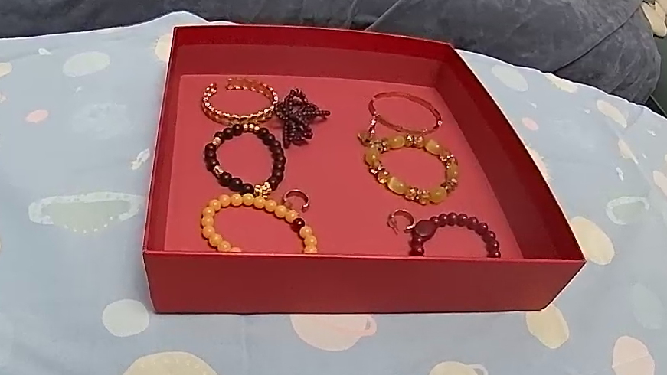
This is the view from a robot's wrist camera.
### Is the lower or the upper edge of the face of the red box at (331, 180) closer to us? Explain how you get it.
Normal (right, down, forward): [0.18, -0.71, -0.68]
Result: Lower.

